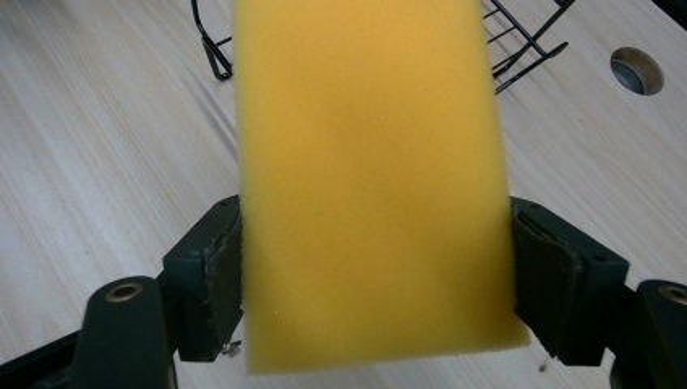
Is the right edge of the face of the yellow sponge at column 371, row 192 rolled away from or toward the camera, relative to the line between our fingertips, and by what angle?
0 degrees

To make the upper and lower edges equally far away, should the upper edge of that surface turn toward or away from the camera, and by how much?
turn it toward the camera by 6 degrees

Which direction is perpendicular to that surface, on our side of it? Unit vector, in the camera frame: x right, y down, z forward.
[0.02, -0.09, -1.00]

